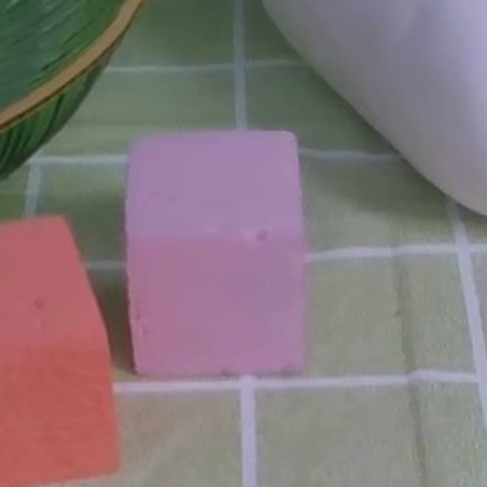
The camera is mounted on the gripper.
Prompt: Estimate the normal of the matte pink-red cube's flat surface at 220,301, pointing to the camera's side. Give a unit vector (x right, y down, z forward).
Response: [0.04, 0.60, -0.80]

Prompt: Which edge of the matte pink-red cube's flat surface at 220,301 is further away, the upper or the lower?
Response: the lower edge

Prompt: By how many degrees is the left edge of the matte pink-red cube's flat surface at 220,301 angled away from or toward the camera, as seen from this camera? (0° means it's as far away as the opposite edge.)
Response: toward the camera by 2 degrees

